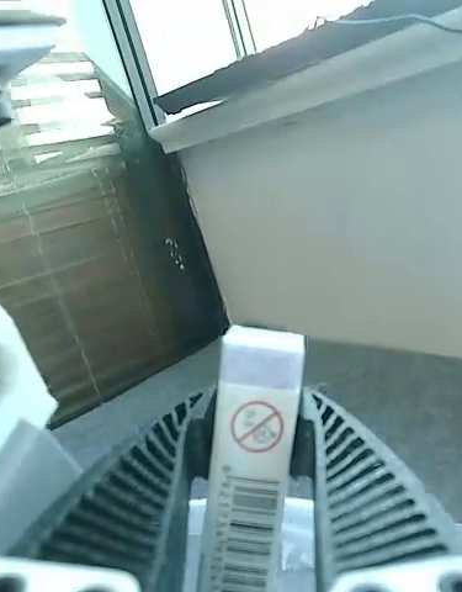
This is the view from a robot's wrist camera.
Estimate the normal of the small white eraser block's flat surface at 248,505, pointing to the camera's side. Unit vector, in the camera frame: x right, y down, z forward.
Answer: x=-0.15, y=0.19, z=-0.97
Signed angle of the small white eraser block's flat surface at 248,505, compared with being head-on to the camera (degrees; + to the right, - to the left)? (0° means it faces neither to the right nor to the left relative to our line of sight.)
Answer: -8
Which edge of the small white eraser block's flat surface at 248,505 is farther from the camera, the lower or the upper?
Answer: lower
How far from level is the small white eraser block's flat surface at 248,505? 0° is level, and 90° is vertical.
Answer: 83°
